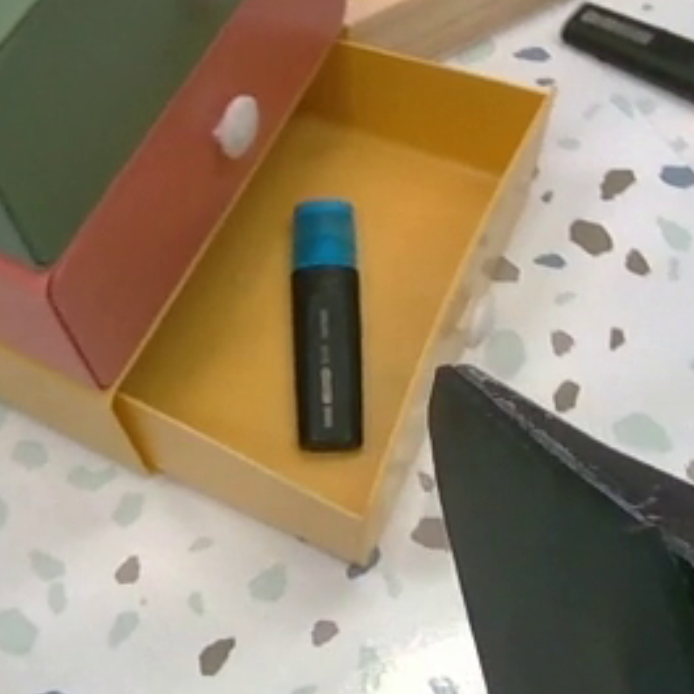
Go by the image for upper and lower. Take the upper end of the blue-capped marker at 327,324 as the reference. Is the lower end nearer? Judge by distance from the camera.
yes
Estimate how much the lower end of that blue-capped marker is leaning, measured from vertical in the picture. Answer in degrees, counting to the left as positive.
-2
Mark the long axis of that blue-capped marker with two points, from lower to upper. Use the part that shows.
331,451 and 323,199
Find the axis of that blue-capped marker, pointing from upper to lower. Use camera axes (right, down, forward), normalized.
[0.03, 0.92, -0.40]
